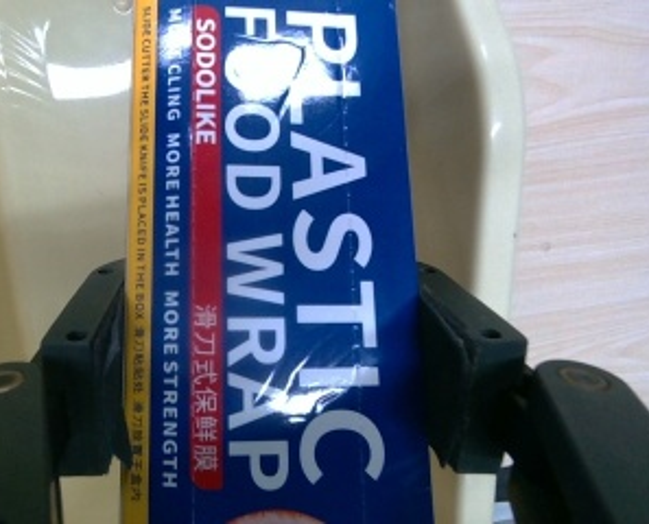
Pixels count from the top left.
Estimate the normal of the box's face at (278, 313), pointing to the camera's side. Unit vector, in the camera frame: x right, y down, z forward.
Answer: x=0.29, y=-0.10, z=-0.95
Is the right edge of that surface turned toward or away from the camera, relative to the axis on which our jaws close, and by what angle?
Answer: 4° away from the camera.
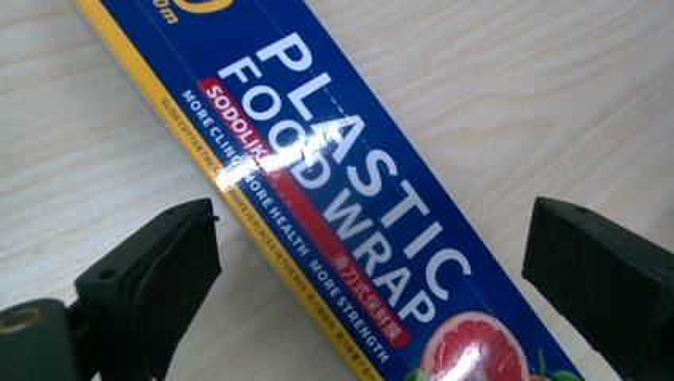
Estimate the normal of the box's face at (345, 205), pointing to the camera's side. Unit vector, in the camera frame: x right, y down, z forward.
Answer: x=0.21, y=-0.15, z=-0.97
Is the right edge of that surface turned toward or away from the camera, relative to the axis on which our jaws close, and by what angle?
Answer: 12° away from the camera.
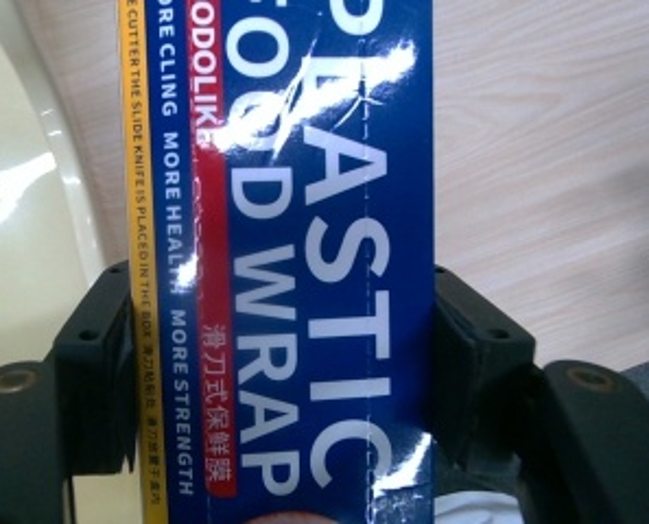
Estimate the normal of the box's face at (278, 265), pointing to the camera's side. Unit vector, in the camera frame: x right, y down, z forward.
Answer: x=0.24, y=0.06, z=-0.97
